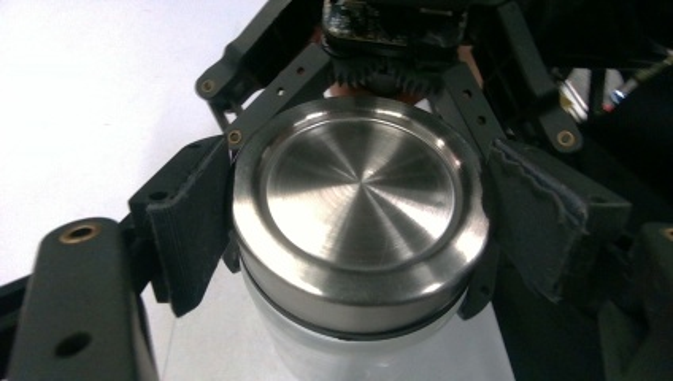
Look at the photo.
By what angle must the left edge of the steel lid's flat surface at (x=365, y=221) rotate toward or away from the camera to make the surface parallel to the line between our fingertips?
Turn it away from the camera by 2 deg.
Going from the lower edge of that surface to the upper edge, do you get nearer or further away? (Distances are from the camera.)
Further away.
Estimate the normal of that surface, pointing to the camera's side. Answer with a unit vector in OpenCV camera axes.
(0.03, -0.54, -0.84)
